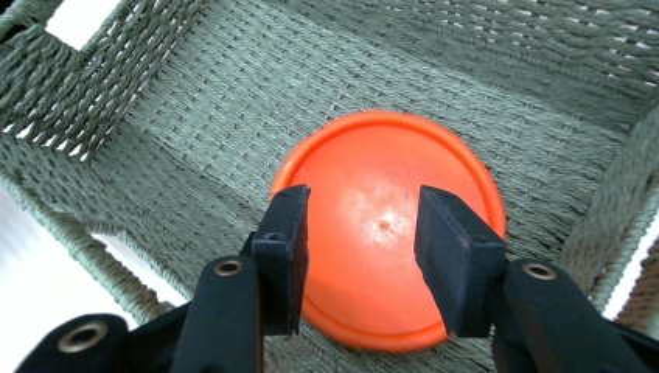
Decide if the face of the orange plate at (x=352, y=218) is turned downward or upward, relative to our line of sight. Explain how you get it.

Normal (right, down, forward): [-0.23, -0.25, -0.94]
Result: Upward.

